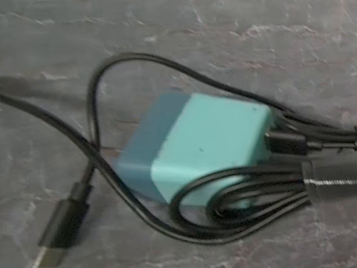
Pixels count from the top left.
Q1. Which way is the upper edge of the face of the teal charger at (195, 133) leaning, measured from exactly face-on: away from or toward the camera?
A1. away

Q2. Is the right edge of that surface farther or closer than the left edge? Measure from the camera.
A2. closer

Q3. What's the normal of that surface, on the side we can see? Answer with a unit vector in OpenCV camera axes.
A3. [-0.25, -0.63, -0.73]

